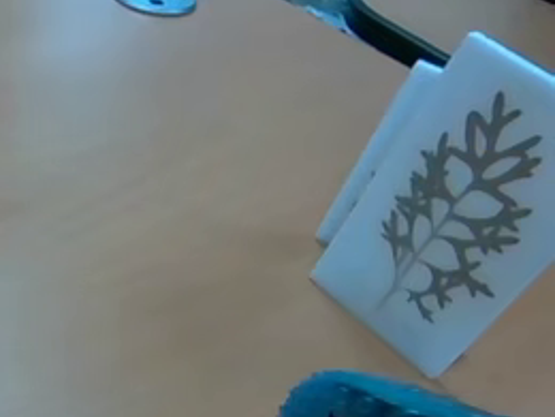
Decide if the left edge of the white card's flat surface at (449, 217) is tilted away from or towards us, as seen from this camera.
Away from us.

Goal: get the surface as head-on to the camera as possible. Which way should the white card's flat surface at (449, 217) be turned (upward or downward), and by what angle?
Turn it upward by 12°.

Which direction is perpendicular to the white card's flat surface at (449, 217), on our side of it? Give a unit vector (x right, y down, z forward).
[-0.63, 0.18, -0.75]

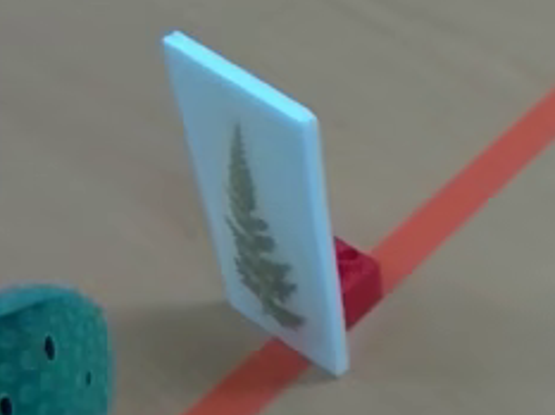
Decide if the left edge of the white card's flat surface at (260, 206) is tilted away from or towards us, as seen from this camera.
Away from us.

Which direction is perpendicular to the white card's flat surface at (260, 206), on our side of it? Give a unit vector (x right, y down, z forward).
[-0.72, 0.52, -0.45]

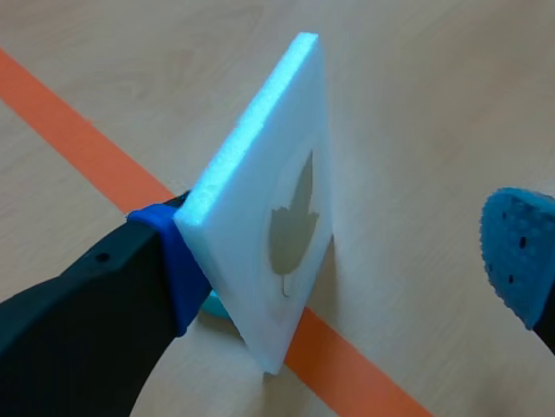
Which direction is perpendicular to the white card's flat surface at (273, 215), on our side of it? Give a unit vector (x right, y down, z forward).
[0.91, 0.23, -0.33]

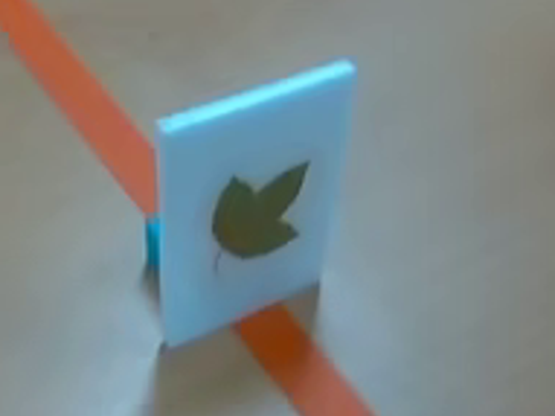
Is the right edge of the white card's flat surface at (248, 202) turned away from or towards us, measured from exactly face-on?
Away from us.

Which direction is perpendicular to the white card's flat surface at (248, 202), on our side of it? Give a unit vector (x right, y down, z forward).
[0.55, 0.61, -0.57]

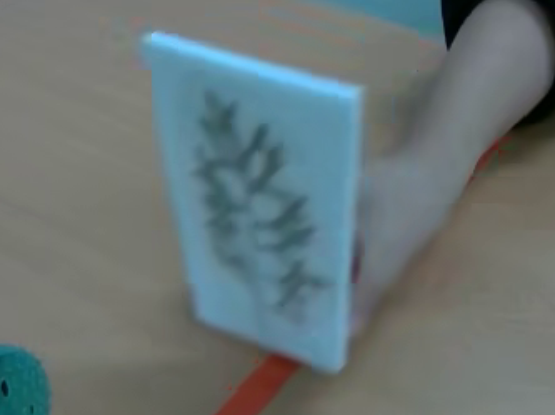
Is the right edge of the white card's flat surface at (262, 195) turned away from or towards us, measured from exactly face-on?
Towards us.

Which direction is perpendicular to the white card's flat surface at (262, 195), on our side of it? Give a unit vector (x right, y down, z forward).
[-0.49, 0.49, -0.72]

